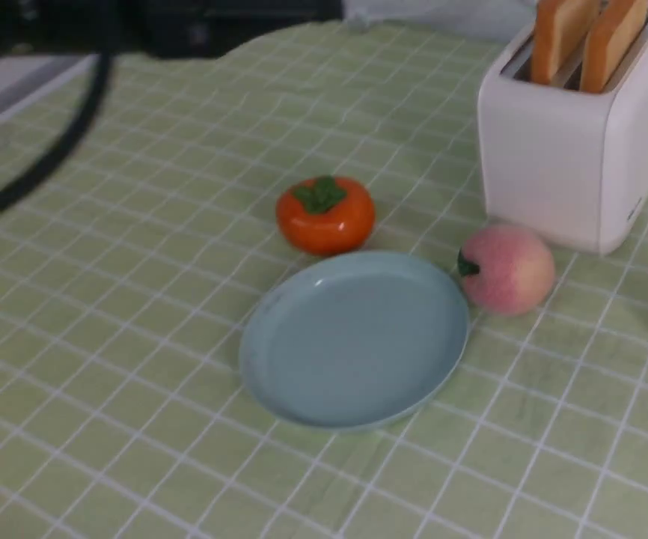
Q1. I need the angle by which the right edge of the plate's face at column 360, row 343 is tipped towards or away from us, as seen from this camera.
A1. 17° towards

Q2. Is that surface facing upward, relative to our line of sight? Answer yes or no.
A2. Yes

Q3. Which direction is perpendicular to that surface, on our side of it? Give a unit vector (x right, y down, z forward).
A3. (-0.27, -0.67, -0.69)

